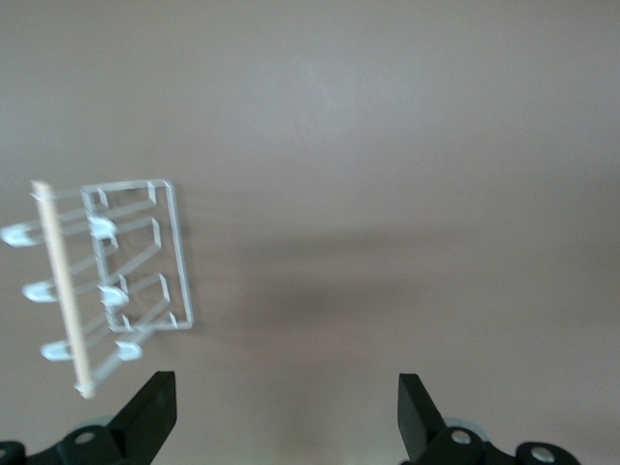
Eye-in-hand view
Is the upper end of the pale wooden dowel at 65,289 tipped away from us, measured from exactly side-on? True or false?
false
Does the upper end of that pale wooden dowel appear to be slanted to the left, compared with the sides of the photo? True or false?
true
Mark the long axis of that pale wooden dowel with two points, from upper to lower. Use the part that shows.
41,181 and 90,398
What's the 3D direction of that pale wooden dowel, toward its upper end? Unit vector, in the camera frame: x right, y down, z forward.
[-0.08, -0.98, -0.19]
